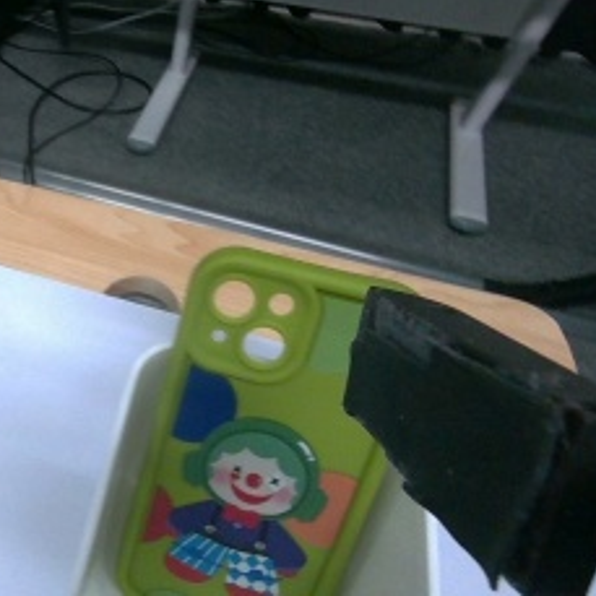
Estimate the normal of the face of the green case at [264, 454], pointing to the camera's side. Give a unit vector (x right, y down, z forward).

x=0.10, y=0.29, z=-0.95

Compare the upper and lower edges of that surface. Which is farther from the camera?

lower

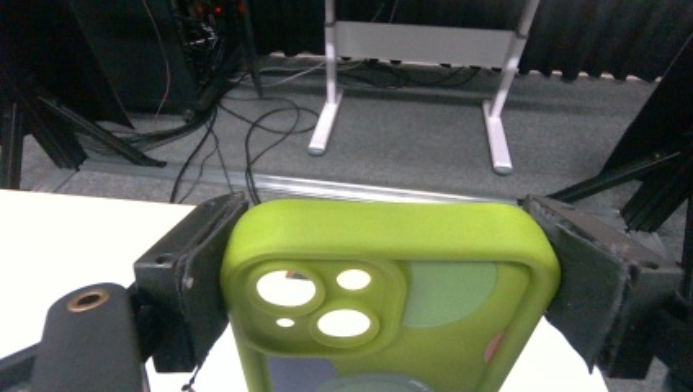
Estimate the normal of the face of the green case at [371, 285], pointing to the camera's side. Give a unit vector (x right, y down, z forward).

x=0.03, y=0.53, z=-0.85

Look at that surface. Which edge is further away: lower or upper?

lower

